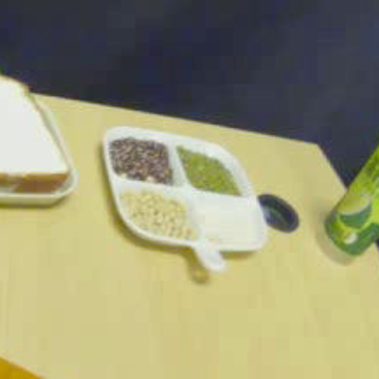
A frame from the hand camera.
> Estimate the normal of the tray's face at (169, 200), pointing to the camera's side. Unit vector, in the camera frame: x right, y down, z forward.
x=0.43, y=-0.70, z=-0.57
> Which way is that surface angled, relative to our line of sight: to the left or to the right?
Right.
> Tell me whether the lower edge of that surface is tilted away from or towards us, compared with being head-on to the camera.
Towards.
